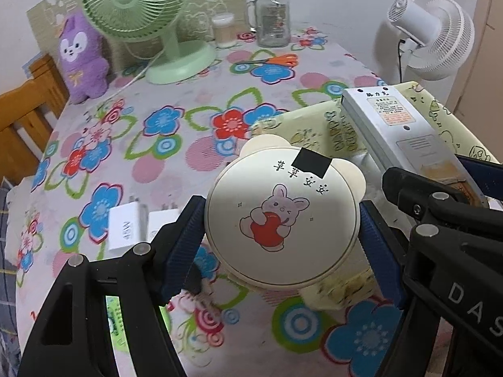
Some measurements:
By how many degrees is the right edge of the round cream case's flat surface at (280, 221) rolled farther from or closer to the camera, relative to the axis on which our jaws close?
1 degree closer
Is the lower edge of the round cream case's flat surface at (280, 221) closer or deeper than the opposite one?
closer
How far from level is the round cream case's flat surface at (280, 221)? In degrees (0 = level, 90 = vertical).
8 degrees
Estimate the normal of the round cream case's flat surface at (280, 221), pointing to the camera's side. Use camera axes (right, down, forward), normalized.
(-0.10, -0.42, -0.90)
